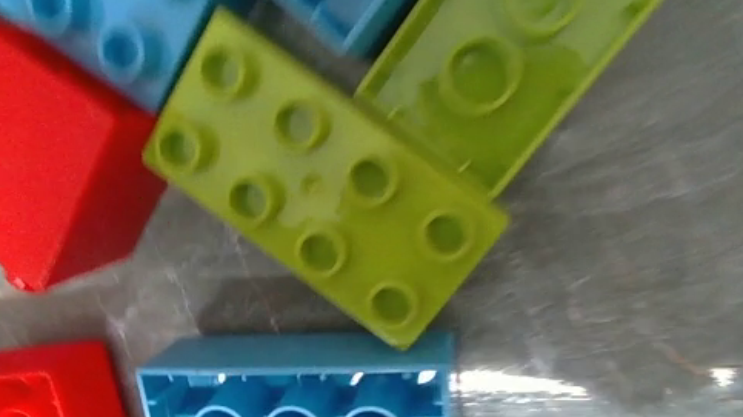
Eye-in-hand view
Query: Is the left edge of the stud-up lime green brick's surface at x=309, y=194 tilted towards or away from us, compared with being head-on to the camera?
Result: Away from us.
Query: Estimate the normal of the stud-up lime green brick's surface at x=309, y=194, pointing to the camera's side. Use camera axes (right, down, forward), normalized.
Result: [-0.19, 0.13, -0.97]
